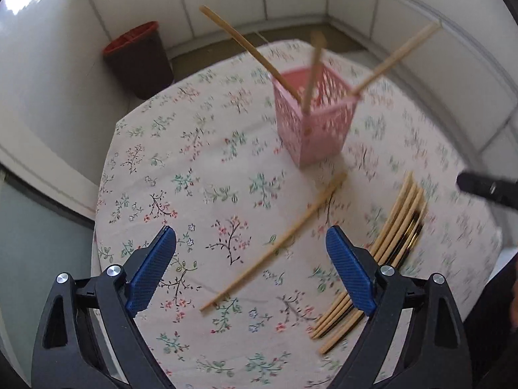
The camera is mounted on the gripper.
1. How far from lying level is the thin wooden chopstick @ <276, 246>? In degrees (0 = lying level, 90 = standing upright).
0 degrees
